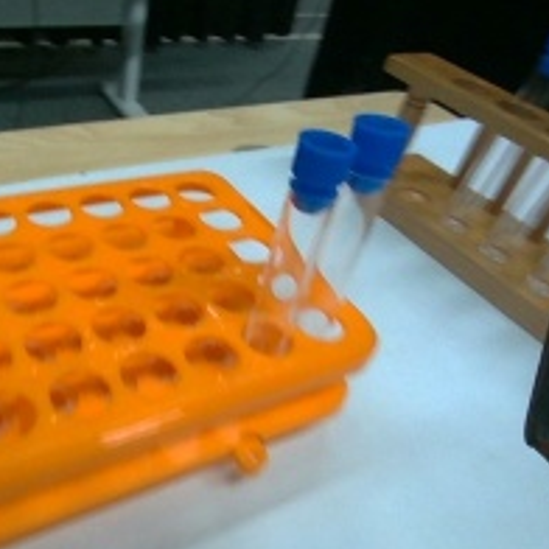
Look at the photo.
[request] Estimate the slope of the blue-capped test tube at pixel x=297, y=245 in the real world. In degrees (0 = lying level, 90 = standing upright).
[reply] 88 degrees.
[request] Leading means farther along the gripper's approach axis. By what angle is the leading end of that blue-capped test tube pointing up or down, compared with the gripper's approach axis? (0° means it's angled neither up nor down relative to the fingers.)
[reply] 67 degrees down.
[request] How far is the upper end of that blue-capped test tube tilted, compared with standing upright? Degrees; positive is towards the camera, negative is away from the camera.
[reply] 0
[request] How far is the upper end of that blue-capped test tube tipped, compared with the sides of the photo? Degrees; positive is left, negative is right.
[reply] -17
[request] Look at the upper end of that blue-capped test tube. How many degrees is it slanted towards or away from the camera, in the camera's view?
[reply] 34 degrees towards the camera.
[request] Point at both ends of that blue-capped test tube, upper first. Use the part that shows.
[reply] x=330, y=132 and x=264, y=352
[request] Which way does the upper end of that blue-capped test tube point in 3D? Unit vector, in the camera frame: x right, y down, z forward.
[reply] [0.22, -0.78, -0.58]
